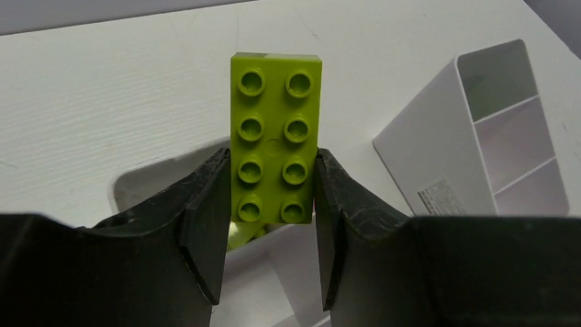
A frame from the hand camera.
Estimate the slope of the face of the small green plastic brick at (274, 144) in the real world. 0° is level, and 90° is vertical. 45°
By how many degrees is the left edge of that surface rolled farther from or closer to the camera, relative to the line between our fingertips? 1° closer
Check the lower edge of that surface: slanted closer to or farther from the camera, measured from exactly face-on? farther
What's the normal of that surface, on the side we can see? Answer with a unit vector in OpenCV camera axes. (0.01, 0.31, -0.95)
